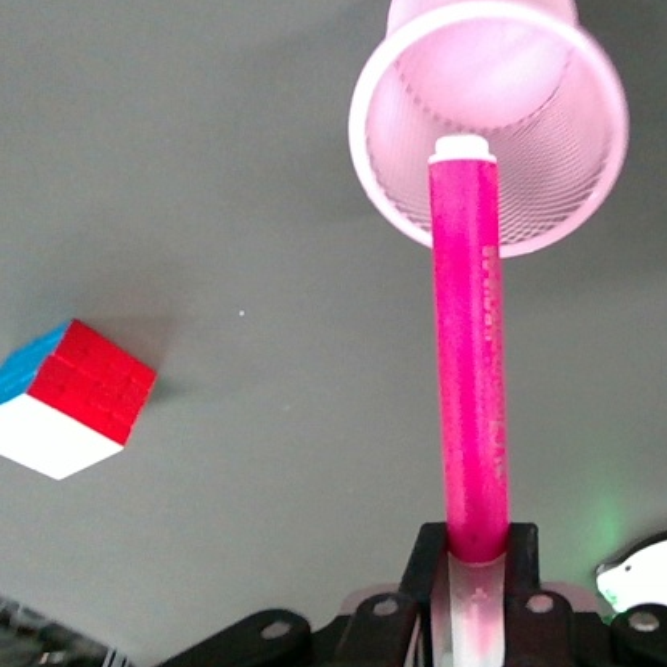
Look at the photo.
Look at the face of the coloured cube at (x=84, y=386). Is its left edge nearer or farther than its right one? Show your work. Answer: Normal (right, down, forward): x=0.72, y=-0.40, z=-0.56
Result: nearer
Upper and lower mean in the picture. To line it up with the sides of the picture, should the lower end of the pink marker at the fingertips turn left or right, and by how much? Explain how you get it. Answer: Ends: lower (x=477, y=563); upper (x=461, y=135)
Result: turn it 2 degrees left
